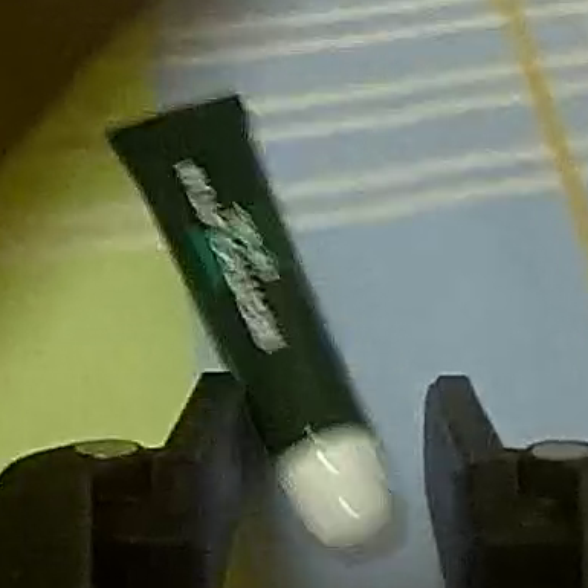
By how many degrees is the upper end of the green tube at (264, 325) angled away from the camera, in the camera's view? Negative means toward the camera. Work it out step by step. Ends: upper (166, 107); lower (365, 540)
Axis, lower to upper (right, down, forward): x=-0.38, y=-0.80, z=0.47
Result: 28
